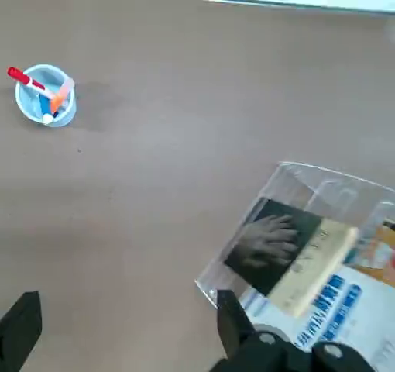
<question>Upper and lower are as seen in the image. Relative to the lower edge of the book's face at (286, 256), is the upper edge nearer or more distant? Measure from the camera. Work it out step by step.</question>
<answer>Normal (right, down, forward): x=-0.70, y=-0.56, z=-0.44
Result: More distant</answer>
